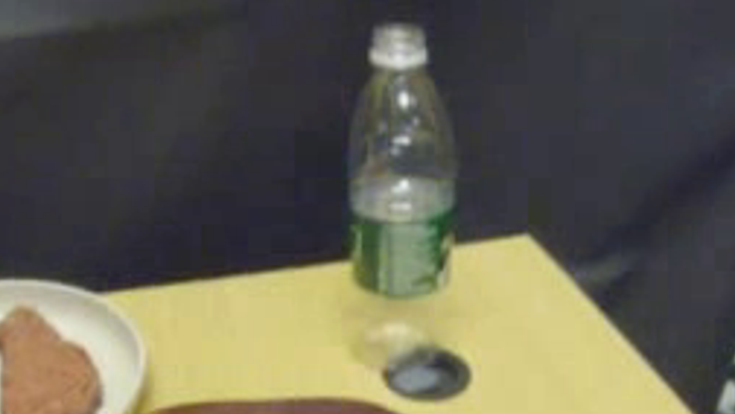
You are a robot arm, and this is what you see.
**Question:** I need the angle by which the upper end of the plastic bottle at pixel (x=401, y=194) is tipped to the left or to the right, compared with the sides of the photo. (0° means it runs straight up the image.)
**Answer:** 1 deg right

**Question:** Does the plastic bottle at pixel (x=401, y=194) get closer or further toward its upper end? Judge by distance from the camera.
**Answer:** closer

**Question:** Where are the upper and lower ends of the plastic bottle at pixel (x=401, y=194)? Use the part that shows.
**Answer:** (x=400, y=24) and (x=395, y=363)

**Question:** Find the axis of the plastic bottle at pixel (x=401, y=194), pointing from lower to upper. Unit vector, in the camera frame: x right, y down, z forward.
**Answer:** x=0.01, y=-0.96, z=-0.28

